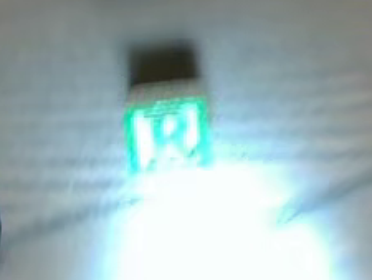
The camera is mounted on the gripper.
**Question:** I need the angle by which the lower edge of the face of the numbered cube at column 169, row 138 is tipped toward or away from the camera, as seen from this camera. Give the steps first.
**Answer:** Normal (right, down, forward): [0.03, 0.29, -0.96]
Result: Away by 17°

